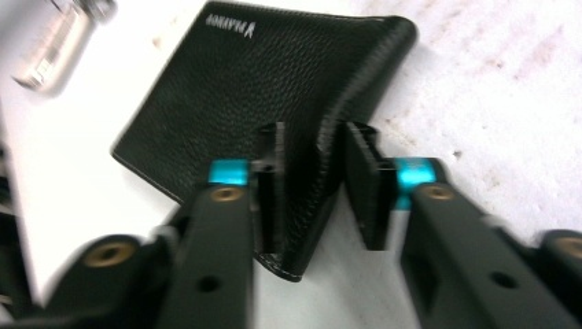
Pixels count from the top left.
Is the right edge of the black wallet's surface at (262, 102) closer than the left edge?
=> yep
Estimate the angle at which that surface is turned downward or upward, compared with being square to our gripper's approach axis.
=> up by 34°
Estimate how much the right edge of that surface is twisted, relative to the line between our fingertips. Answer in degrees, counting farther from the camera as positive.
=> -24
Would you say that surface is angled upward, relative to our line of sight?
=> yep
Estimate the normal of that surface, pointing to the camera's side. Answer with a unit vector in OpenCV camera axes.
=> (-0.40, -0.25, -0.88)
